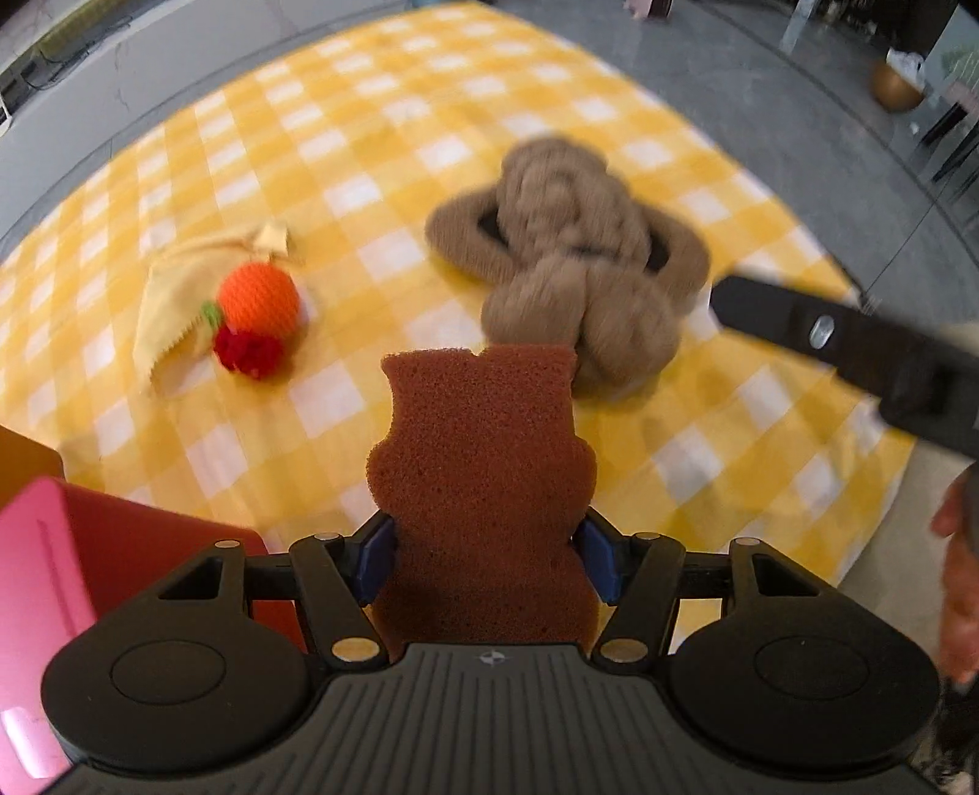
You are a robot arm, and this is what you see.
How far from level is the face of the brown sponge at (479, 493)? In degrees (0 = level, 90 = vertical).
15 degrees.
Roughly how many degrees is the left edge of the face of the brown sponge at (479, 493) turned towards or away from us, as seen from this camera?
3 degrees away.
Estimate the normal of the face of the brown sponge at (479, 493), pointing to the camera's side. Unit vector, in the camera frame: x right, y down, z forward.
x=-0.03, y=-0.08, z=-1.00
